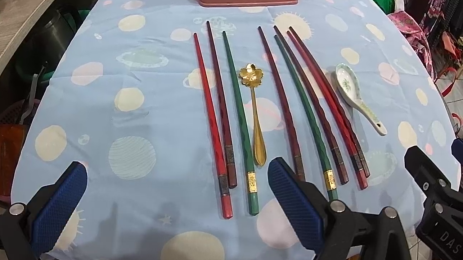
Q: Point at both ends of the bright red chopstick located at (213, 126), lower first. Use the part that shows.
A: (228, 218) and (194, 33)
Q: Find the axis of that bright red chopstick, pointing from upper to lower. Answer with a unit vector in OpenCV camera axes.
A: [0.20, 0.87, -0.44]
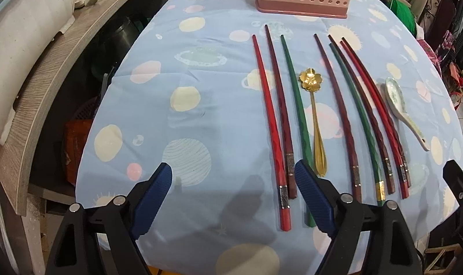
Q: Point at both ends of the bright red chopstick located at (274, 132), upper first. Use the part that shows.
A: (253, 35) and (286, 231)
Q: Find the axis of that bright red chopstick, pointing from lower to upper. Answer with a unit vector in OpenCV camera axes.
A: [-0.06, -0.92, 0.38]
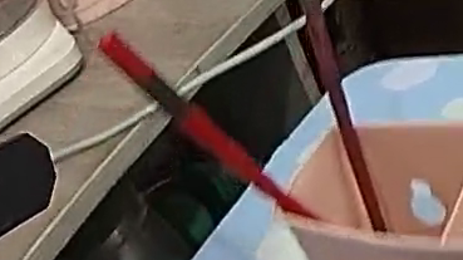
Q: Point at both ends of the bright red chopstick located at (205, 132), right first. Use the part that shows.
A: (313, 224) and (102, 36)
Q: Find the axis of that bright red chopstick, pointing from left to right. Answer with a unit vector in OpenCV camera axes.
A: [0.65, 0.56, 0.52]
